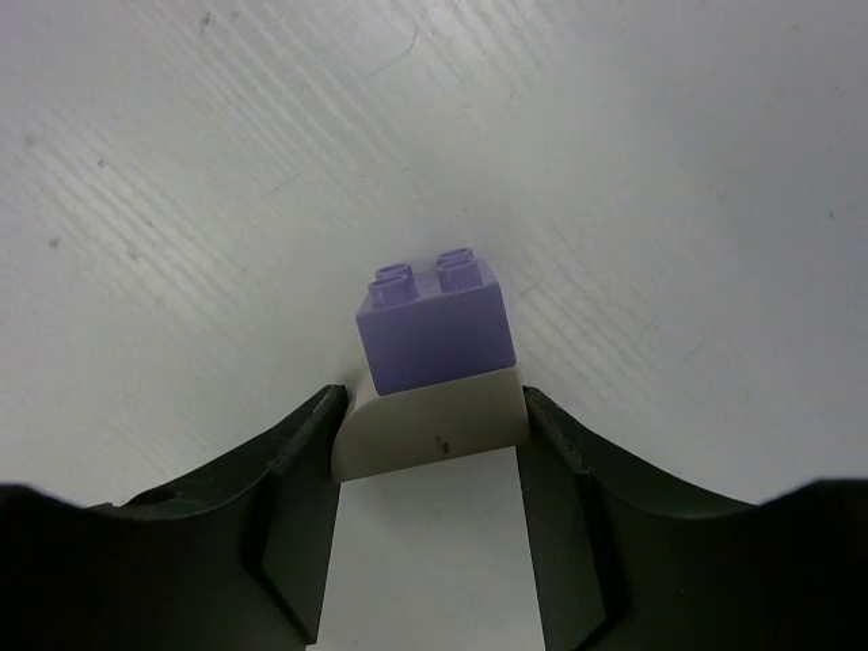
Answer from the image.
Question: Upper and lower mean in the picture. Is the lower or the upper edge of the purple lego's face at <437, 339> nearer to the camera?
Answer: Upper

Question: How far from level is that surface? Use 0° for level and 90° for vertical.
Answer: 6 deg

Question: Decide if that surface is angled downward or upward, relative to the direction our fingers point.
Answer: Up

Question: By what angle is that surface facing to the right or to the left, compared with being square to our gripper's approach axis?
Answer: Right by 2 deg

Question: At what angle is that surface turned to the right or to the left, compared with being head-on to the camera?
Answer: Right by 2 deg

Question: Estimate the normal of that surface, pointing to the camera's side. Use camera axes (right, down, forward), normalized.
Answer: [0.02, 0.18, -0.98]

